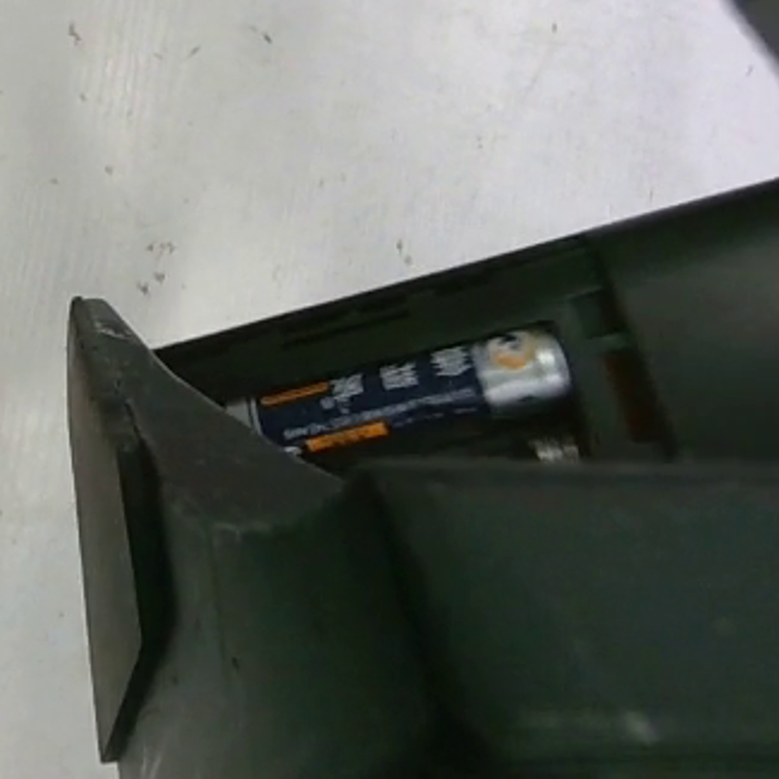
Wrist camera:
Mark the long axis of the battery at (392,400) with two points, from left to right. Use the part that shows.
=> (234,435) and (565,361)
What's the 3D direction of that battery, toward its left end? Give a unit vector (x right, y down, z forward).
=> (-0.96, 0.26, 0.13)
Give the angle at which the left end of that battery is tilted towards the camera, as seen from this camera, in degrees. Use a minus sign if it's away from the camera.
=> -7
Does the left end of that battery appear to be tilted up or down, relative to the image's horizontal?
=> Down.
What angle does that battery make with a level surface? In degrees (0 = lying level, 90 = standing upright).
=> 37°.
